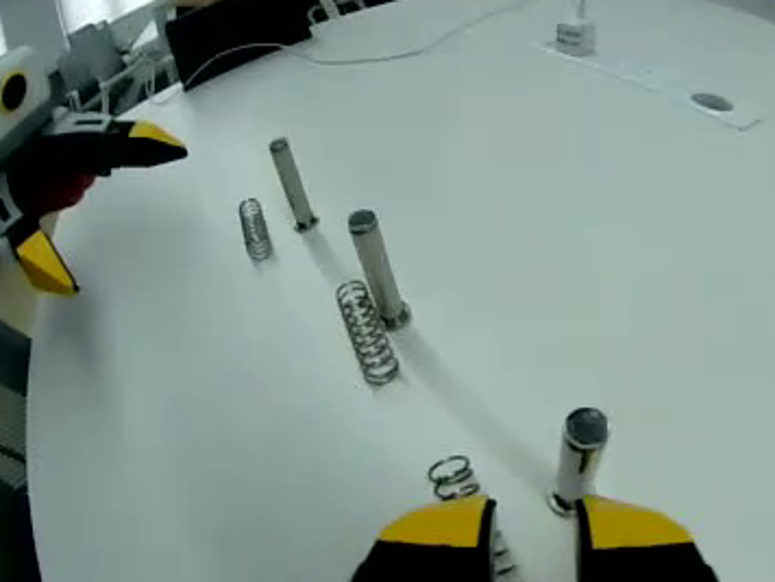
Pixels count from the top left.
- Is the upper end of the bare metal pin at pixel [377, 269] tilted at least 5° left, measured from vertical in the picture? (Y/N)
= Y
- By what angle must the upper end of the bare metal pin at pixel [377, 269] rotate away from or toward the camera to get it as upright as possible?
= Turn it away from the camera by 1°
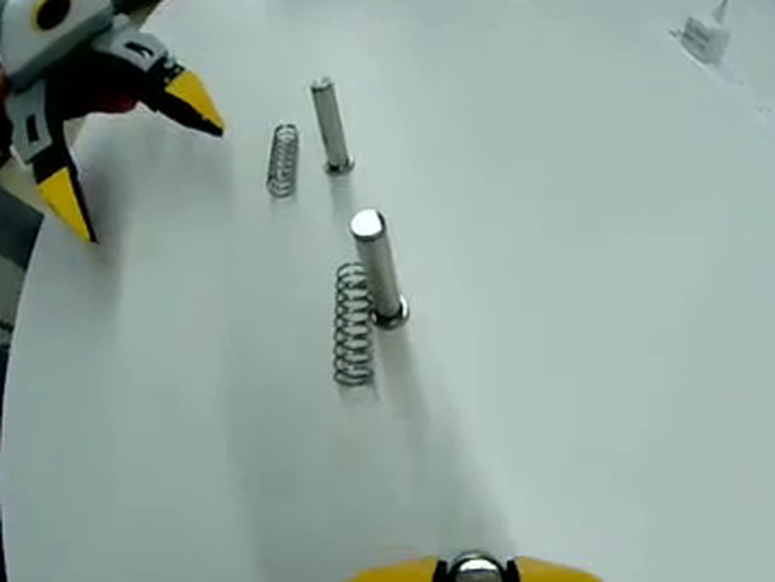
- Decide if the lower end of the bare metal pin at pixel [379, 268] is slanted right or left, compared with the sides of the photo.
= Right
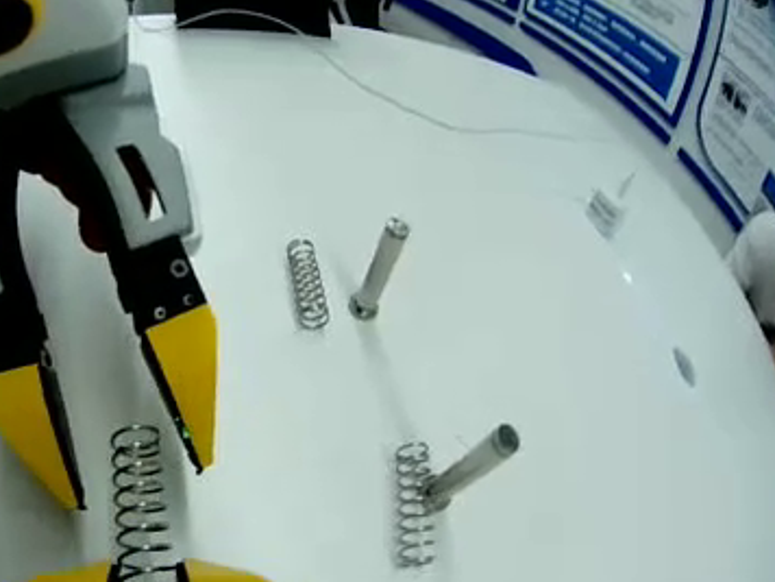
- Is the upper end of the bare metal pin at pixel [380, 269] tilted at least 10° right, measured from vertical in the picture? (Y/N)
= Y
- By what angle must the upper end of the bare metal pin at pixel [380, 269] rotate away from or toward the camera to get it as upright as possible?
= Turn it away from the camera by 1°
